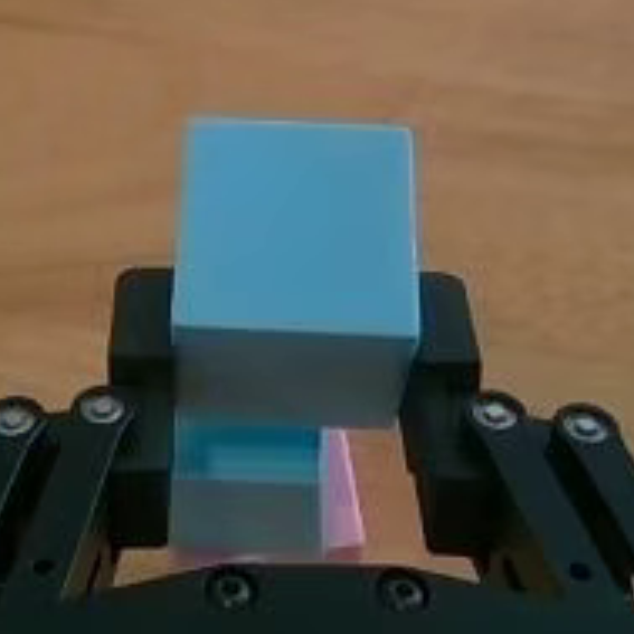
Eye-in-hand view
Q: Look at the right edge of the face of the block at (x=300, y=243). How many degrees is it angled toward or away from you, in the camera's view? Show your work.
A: Normal (right, down, forward): [0.09, -0.43, -0.90]
Result: 5 degrees away from me.
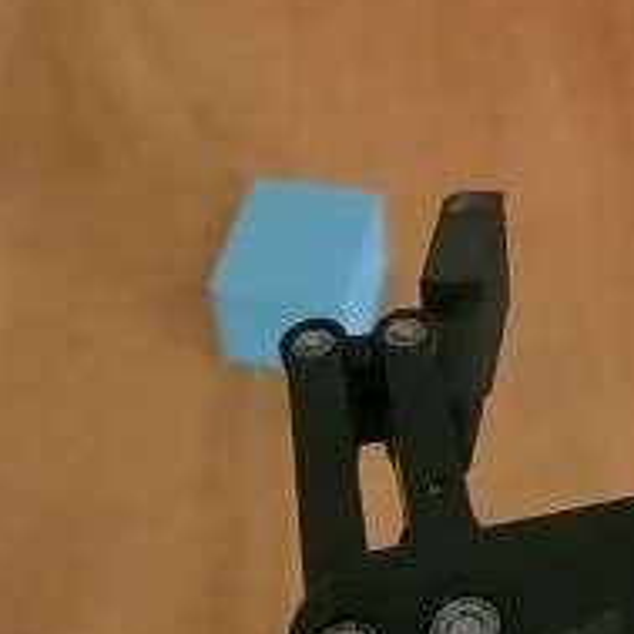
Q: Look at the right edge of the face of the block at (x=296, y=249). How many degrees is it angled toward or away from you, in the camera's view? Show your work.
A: Normal (right, down, forward): [-0.10, -0.53, -0.84]
Result: 8 degrees toward me.
